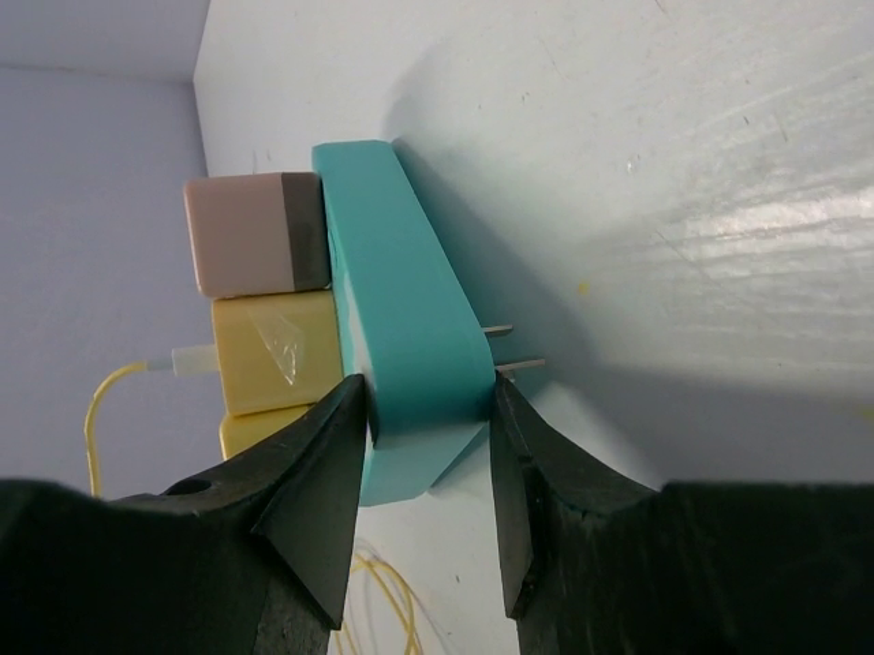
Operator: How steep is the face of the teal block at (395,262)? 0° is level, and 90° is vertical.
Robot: 81°
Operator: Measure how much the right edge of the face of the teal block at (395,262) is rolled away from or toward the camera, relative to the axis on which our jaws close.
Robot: Away by 6°
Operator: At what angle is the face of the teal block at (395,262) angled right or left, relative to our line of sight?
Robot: Right by 2°
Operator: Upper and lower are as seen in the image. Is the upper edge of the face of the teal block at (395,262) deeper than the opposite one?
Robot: Yes
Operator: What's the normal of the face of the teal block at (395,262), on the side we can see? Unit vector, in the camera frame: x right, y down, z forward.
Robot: [0.07, -0.71, -0.70]
